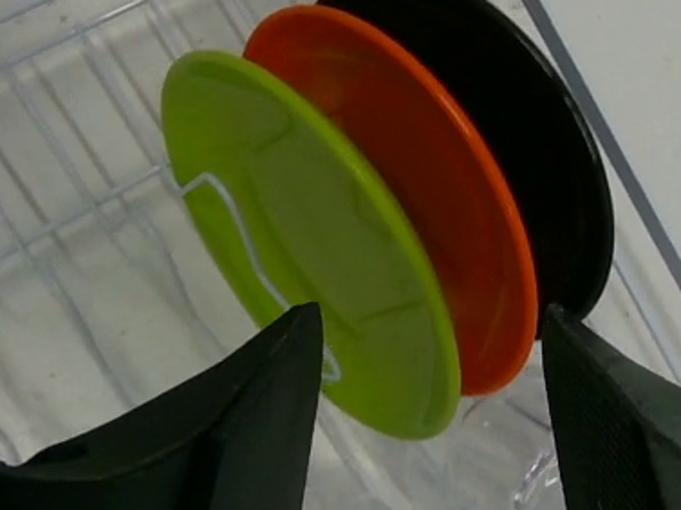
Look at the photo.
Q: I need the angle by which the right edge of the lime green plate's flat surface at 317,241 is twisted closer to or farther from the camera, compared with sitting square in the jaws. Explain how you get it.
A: Normal (right, down, forward): (-0.73, 0.52, -0.43)
Line between the fingertips: (0.99, 0.00, -0.13)
Result: closer by 42 degrees
